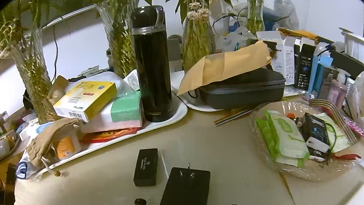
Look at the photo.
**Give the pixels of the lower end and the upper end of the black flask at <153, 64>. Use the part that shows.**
<161, 124> and <146, 6>

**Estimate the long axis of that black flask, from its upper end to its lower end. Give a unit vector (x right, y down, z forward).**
(0.05, 0.89, 0.46)

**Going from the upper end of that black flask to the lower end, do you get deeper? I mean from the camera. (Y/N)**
Y

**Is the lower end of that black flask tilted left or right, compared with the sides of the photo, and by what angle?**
Right by 7 degrees

